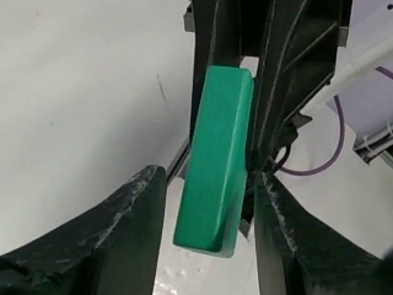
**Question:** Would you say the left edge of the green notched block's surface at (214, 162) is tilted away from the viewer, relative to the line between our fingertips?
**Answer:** Yes.

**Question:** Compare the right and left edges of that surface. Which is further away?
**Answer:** The left edge.

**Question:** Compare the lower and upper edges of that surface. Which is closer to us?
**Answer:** The lower edge.

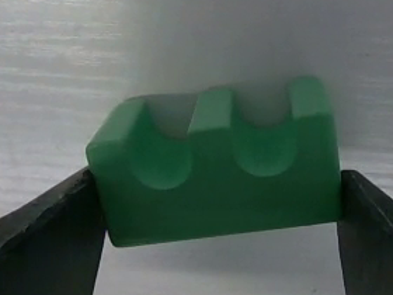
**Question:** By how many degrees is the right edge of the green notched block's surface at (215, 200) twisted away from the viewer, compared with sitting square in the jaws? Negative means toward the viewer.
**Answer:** -1

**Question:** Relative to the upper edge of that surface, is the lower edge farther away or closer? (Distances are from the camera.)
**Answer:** Farther away.

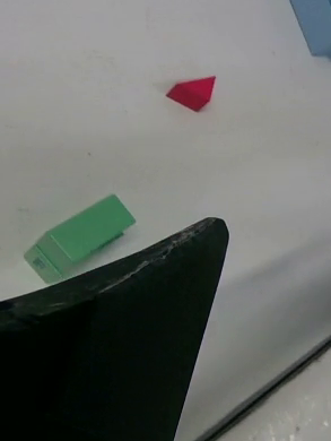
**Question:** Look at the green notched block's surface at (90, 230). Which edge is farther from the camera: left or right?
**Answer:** The right edge.

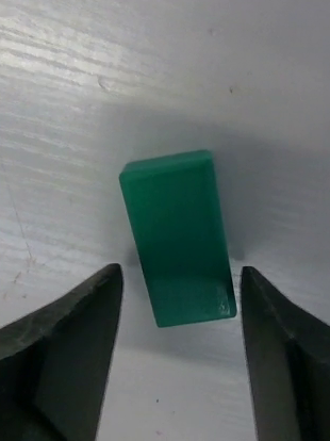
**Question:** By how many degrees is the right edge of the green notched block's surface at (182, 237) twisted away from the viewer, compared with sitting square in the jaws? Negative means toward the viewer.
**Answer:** 1

